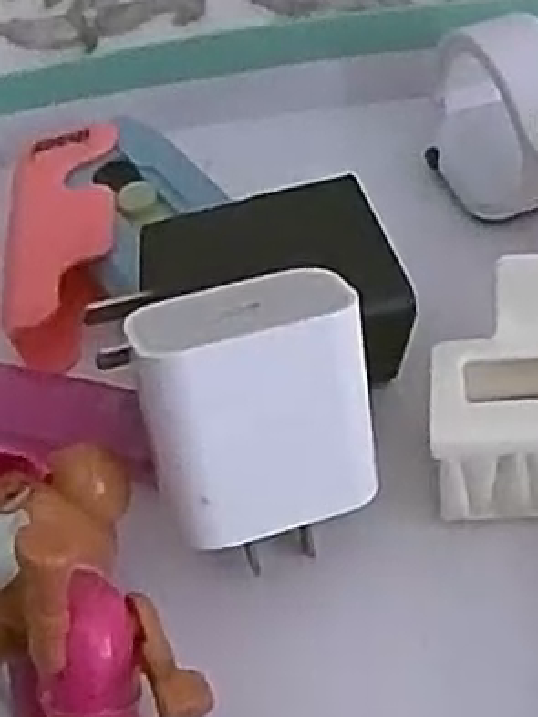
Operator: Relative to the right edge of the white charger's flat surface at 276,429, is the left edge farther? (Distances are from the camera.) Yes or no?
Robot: no
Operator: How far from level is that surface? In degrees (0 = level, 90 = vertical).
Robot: 65 degrees
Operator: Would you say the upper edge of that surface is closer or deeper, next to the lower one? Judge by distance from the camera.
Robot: closer
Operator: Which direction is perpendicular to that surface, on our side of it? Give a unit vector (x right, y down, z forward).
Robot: x=0.30, y=0.35, z=-0.89
